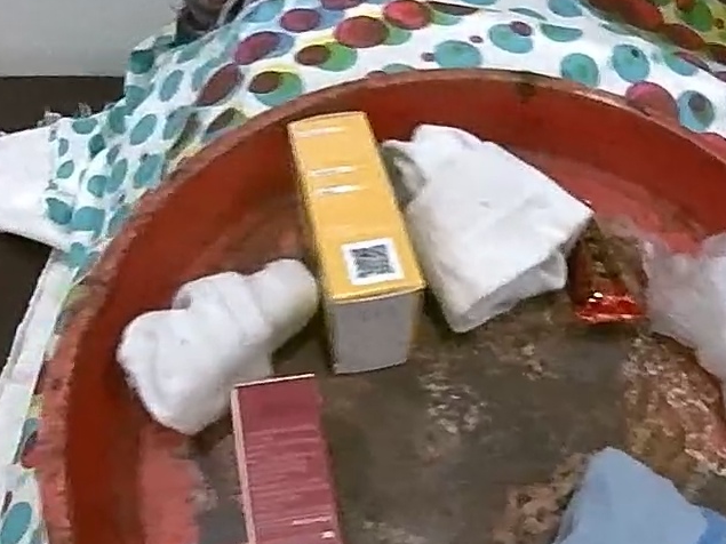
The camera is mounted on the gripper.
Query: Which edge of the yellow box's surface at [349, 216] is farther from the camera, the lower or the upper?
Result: the upper edge
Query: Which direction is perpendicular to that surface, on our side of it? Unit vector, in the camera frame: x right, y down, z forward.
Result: [0.02, -0.58, -0.82]
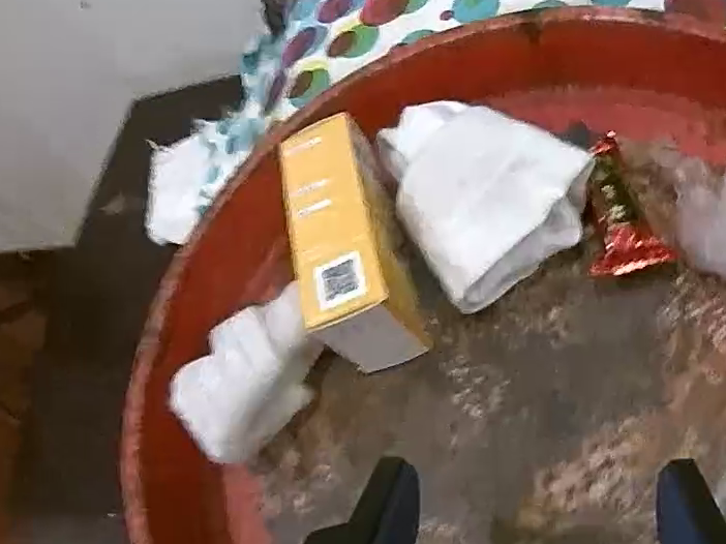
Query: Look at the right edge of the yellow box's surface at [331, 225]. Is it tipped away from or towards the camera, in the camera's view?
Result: towards the camera
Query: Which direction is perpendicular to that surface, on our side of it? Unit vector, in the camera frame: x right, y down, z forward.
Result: [-0.41, -0.41, -0.81]
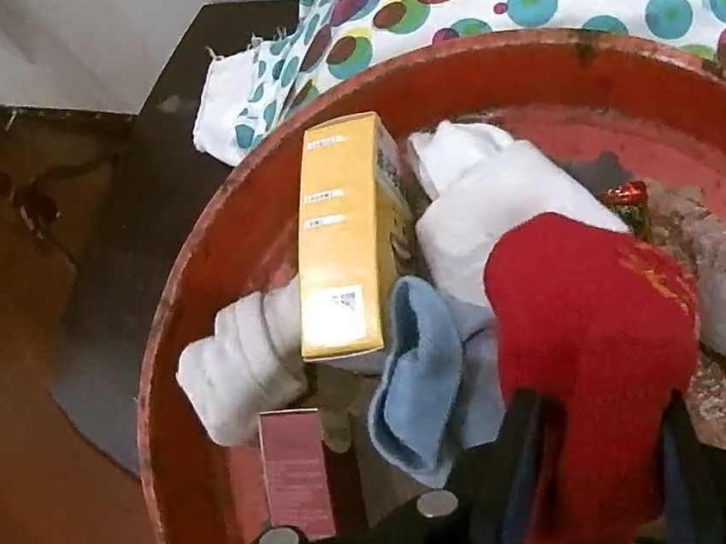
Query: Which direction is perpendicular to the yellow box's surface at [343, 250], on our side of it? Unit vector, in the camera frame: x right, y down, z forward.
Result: [-0.39, -0.27, -0.88]
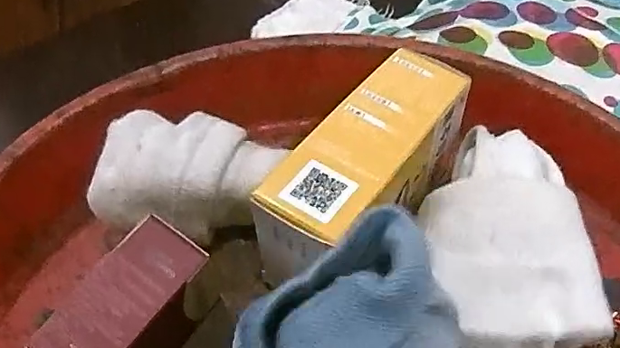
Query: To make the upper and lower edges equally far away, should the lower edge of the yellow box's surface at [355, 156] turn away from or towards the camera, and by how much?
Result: turn it away from the camera by 41°
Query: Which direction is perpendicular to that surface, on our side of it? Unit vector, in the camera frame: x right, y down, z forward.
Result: [-0.01, -0.63, -0.78]
